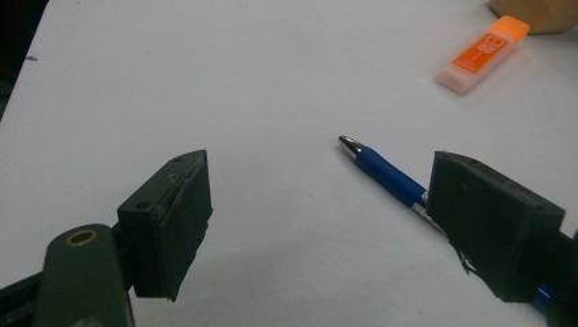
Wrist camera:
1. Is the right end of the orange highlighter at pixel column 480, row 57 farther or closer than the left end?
farther
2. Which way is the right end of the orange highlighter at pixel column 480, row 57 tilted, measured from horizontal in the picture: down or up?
up
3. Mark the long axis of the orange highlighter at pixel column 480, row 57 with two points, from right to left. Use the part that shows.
column 524, row 21 and column 444, row 88
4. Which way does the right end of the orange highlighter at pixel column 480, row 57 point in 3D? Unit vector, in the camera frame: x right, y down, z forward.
x=0.74, y=-0.54, z=0.40
